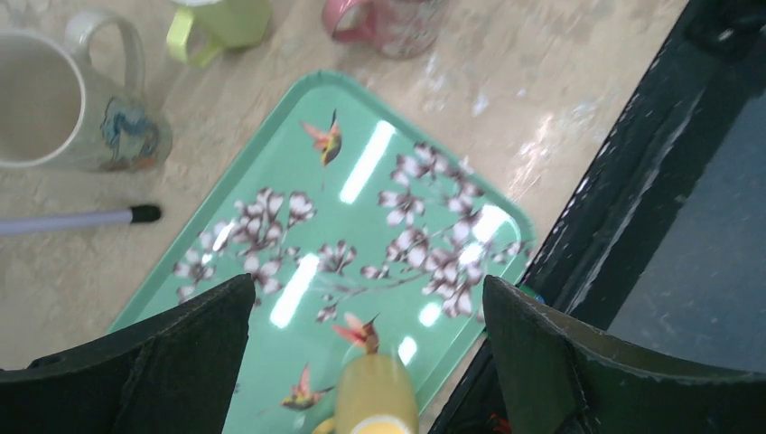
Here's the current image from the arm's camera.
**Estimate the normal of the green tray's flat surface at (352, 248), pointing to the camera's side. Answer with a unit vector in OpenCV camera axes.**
x=0.05, y=0.00, z=-1.00

